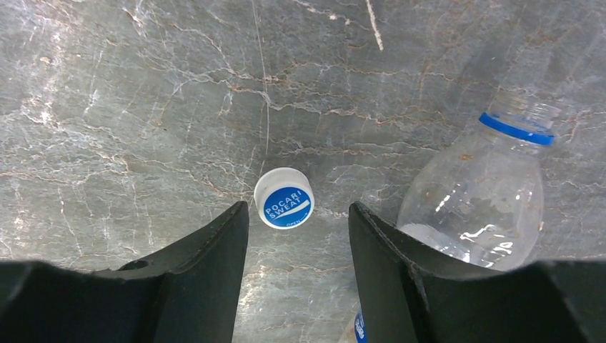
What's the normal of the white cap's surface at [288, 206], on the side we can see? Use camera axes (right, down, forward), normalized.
(0.22, 0.47, -0.86)
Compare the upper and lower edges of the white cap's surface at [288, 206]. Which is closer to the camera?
the upper edge
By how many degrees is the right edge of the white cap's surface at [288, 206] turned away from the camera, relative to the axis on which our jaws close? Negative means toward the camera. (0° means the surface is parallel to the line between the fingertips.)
13
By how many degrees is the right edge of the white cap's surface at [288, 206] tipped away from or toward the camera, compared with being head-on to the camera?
away from the camera by 13 degrees
